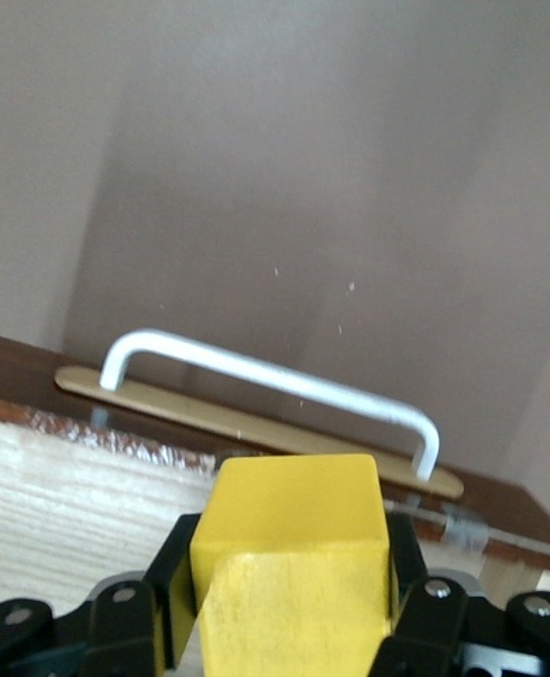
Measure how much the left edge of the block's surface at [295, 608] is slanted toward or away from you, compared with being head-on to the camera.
5 degrees away.
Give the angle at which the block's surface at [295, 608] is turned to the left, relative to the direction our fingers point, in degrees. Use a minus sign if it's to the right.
1
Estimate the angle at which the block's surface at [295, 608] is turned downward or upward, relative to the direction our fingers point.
5 degrees down.
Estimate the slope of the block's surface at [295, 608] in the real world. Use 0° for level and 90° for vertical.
6 degrees.
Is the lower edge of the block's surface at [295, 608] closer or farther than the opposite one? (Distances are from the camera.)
Farther.
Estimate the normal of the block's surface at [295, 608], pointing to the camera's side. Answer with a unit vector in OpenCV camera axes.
[-0.11, 0.21, -0.97]
